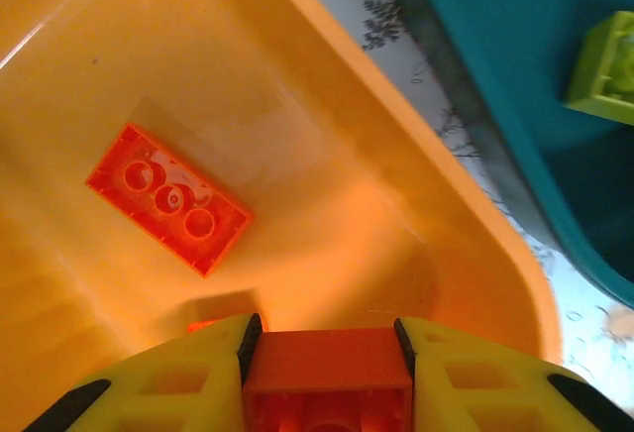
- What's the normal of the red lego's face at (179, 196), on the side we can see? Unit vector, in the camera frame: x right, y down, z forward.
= (-0.01, 0.02, -1.00)
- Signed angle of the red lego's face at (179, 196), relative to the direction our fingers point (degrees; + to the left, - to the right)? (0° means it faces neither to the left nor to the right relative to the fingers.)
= -1
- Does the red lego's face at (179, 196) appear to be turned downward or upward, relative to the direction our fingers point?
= Upward
